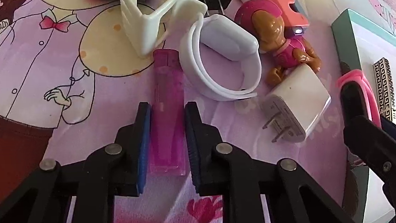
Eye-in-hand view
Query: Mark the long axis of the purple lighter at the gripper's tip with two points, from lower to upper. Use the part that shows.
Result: (169,176) and (167,49)
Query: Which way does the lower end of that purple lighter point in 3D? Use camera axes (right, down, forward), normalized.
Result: [0.07, 0.97, -0.23]
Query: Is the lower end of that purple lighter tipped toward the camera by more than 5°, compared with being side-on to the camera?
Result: Yes.
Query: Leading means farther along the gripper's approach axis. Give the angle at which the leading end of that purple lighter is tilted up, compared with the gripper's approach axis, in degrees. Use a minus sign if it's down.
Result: 45
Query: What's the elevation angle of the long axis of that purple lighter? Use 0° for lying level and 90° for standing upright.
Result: 0°.
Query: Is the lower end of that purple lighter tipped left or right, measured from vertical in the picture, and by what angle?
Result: Right by 1°.
